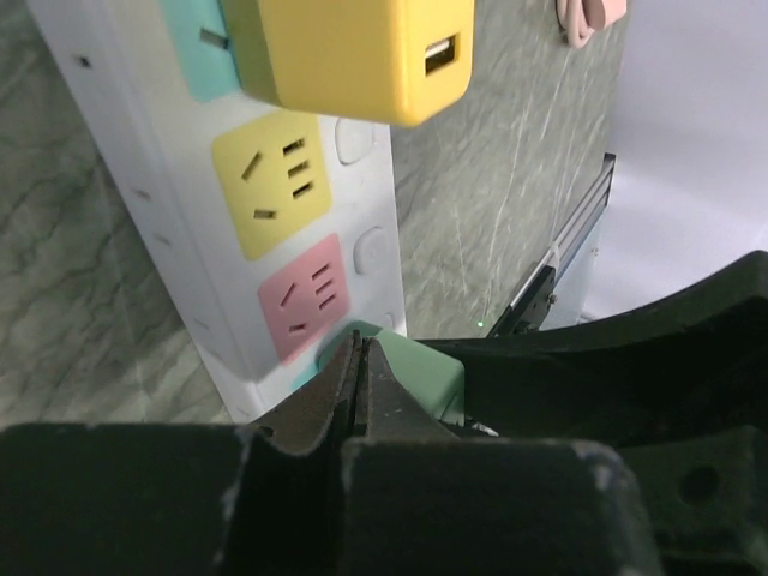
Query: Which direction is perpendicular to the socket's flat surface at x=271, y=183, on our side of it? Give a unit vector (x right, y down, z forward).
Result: (0.77, 0.35, -0.53)
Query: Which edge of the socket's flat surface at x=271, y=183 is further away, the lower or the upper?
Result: The lower edge.
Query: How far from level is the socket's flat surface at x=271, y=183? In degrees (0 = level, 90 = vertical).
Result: 2°.
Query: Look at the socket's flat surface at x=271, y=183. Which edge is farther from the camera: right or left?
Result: The right edge.
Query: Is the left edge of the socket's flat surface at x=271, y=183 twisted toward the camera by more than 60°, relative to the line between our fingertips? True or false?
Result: False.
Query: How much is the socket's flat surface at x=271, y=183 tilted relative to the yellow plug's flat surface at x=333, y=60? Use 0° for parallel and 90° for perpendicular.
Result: 84°.
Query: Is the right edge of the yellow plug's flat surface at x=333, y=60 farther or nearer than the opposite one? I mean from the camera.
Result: Nearer.
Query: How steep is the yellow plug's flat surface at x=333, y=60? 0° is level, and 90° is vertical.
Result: 86°.
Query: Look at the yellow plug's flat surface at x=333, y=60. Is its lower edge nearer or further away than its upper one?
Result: Further away.
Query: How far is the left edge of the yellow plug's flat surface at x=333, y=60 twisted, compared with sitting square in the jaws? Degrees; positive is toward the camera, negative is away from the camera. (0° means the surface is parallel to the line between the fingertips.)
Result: -33
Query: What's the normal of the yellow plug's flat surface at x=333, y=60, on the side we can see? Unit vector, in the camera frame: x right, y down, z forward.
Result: (-0.55, 0.56, -0.62)
